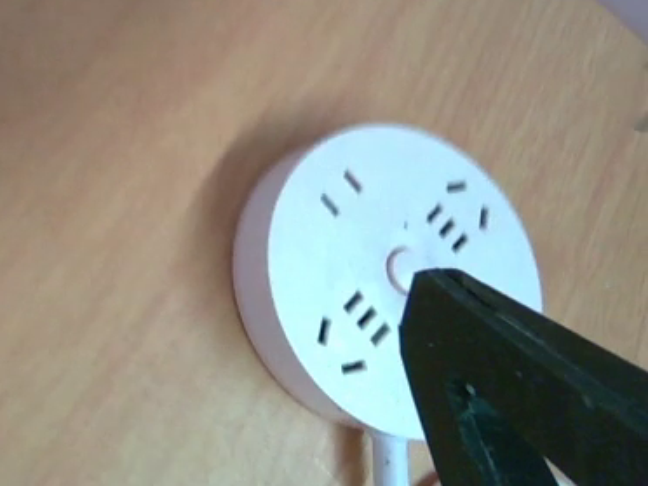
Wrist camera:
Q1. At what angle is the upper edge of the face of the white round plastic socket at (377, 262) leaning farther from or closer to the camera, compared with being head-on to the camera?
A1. Farther from the camera by 6°.

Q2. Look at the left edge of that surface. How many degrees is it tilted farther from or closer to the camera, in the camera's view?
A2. Closer to the camera by 32°.

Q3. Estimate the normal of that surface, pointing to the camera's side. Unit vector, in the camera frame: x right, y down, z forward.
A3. [0.47, -0.11, -0.88]

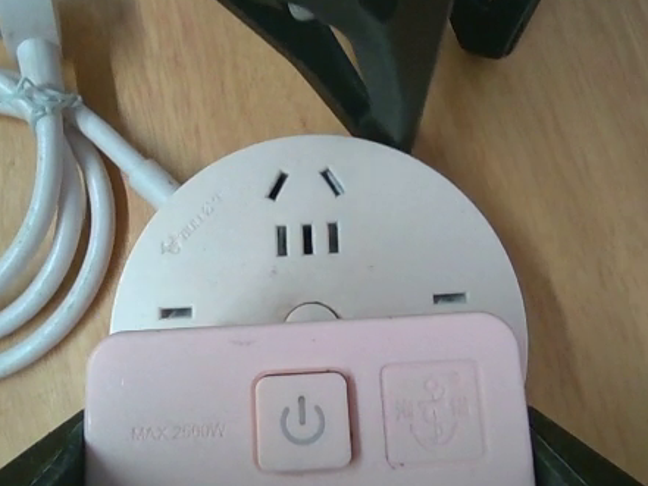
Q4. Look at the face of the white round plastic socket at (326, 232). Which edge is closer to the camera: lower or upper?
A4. The lower edge.

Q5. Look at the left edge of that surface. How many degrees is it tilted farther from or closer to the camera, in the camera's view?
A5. Farther from the camera by 3°.

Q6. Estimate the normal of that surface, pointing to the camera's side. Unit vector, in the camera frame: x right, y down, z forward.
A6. [-0.05, -0.22, -0.97]

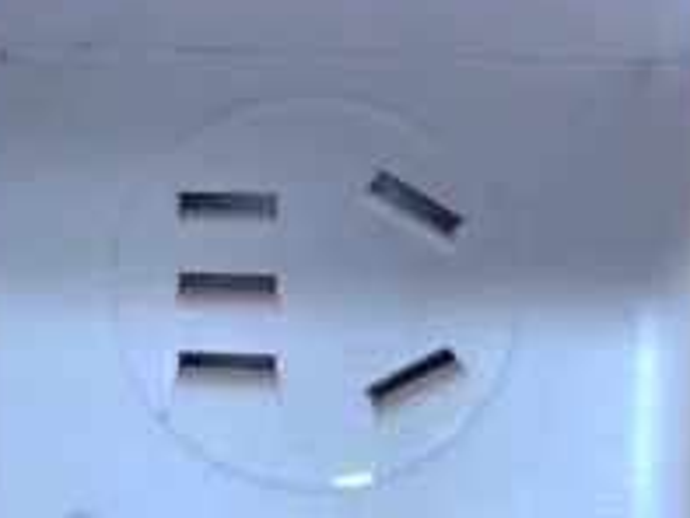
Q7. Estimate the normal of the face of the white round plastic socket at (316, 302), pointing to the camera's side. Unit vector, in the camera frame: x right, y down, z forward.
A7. [-0.04, 0.46, -0.89]

